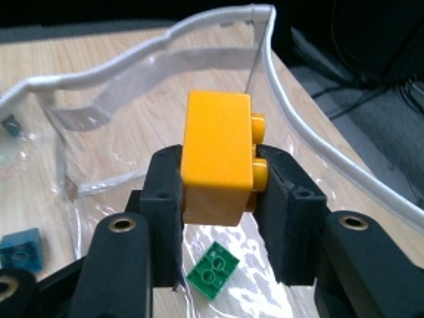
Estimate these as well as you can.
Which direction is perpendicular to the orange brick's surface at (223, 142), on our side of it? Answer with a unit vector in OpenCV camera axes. x=0.05, y=-0.51, z=-0.86
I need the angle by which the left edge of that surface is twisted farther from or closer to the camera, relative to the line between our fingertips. 0°
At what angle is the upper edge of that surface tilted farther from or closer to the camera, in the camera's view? farther by 34°
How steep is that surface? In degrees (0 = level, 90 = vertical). 9°
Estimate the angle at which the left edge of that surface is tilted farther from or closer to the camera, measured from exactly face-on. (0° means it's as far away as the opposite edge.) closer by 5°
